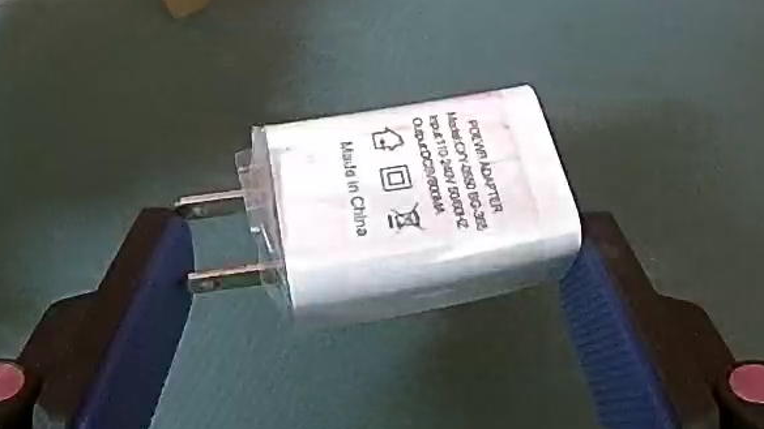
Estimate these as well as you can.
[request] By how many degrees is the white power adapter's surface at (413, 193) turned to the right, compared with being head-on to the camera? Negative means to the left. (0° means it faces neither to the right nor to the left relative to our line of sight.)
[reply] 5
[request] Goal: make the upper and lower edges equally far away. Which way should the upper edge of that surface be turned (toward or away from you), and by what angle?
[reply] Turn it 25° toward me.
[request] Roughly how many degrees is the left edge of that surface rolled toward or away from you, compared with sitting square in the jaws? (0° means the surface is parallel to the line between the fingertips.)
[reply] 1° toward me.
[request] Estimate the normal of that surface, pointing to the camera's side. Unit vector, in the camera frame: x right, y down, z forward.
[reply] x=0.04, y=-0.39, z=-0.92
